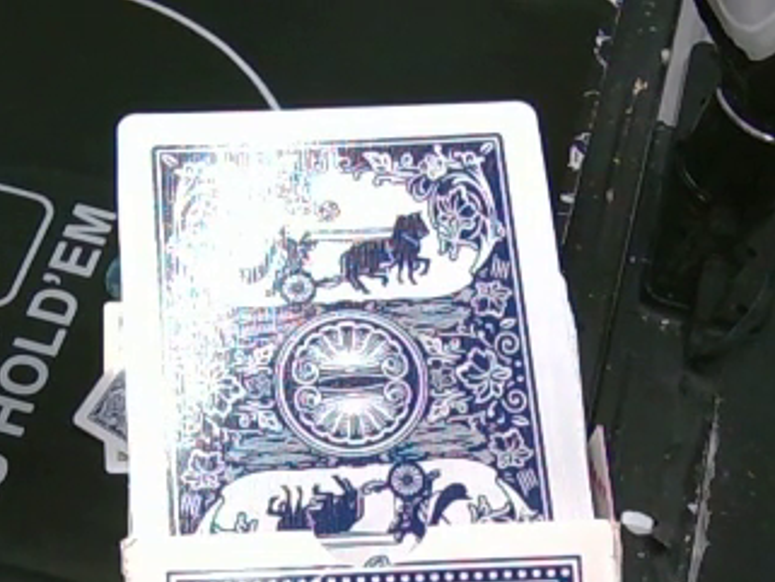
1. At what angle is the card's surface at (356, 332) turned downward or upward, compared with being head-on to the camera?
28 degrees up
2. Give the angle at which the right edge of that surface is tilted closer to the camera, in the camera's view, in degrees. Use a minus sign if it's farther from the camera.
-1
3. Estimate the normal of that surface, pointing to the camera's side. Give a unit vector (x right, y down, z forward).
(0.04, -0.51, -0.86)
